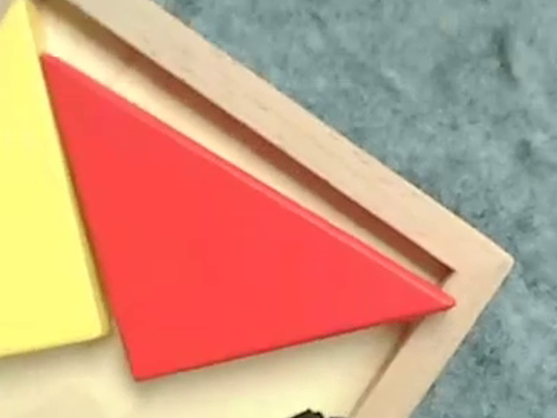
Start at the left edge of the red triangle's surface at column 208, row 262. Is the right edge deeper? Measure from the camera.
no
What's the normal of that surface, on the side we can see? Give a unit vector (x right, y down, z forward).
x=-0.09, y=-0.05, z=-0.99
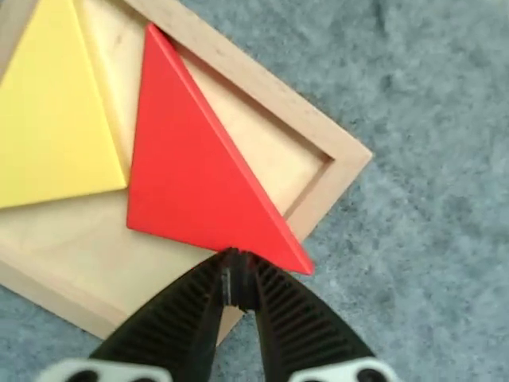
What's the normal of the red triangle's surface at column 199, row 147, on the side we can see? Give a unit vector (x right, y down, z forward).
x=-0.13, y=0.23, z=-0.96
